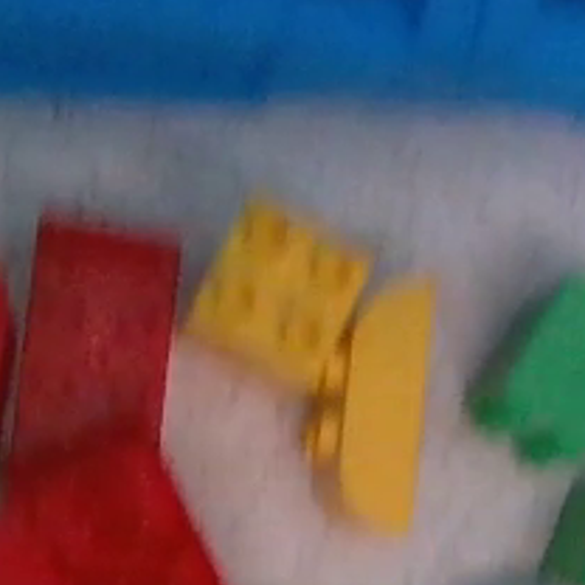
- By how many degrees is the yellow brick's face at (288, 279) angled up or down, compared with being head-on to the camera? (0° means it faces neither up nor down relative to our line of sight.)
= 12 degrees up
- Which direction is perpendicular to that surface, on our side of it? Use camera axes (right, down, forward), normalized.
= (0.18, -0.20, -0.96)
